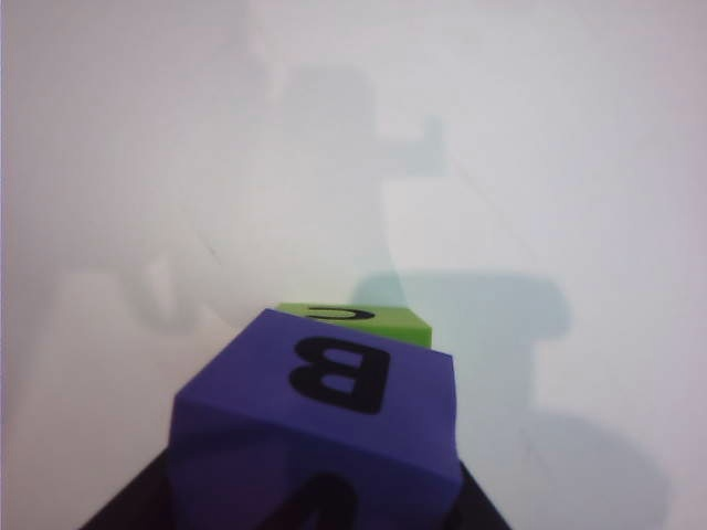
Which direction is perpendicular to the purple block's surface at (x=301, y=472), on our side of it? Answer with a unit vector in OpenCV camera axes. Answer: (-0.13, 0.13, -0.98)
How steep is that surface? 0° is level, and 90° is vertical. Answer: 10°
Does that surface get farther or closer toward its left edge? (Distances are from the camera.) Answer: farther
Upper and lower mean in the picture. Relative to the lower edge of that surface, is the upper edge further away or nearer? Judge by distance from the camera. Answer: nearer
